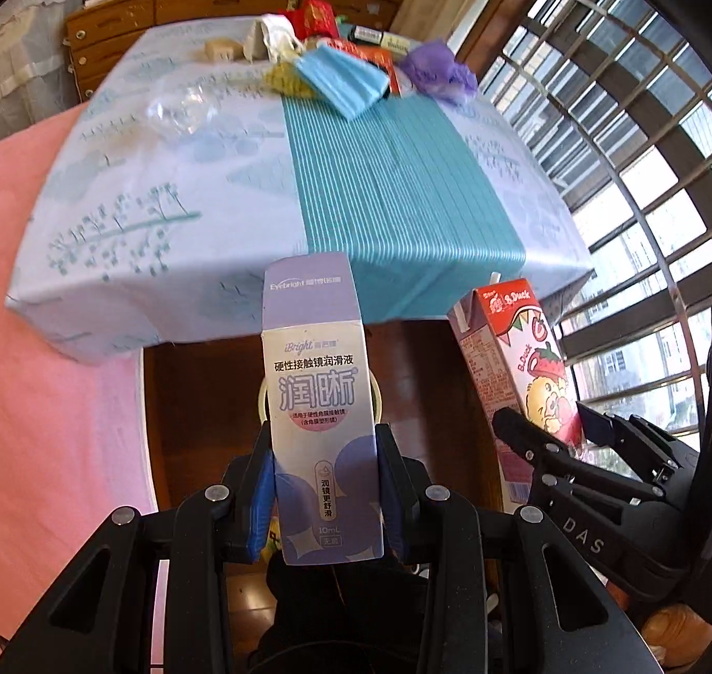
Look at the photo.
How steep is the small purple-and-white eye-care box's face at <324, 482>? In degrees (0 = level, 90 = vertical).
16°

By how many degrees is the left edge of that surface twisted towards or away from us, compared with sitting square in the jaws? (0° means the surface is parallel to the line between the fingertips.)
2° away

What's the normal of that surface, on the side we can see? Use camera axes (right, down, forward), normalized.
x=0.08, y=-0.17, z=-0.98

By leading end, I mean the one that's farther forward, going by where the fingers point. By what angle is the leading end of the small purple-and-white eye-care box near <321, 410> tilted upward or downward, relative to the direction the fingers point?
63° up

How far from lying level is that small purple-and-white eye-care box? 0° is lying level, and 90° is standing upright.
3°

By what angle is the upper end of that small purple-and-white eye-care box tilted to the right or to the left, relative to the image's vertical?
4° left

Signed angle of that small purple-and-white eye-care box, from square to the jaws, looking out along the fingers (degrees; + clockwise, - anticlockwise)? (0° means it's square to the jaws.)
-5

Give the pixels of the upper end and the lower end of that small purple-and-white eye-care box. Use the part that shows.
<310, 254> and <333, 565>

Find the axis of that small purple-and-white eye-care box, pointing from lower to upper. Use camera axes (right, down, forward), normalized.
x=-0.10, y=-0.96, z=0.25

